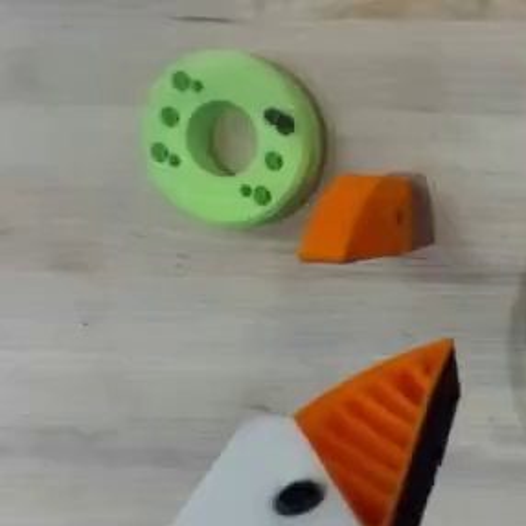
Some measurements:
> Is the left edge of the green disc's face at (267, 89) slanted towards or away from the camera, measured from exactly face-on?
away
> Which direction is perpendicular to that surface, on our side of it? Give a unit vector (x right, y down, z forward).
(-0.49, 0.08, -0.87)
